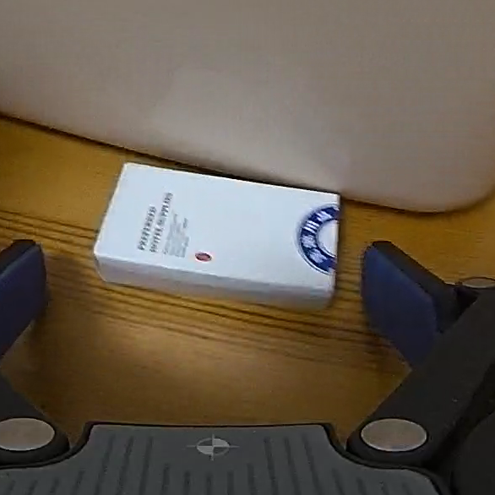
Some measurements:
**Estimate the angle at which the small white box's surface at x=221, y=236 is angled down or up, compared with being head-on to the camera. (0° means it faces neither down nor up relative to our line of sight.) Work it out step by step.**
Normal (right, down, forward): x=0.03, y=-0.51, z=-0.86
Result: up by 32 degrees

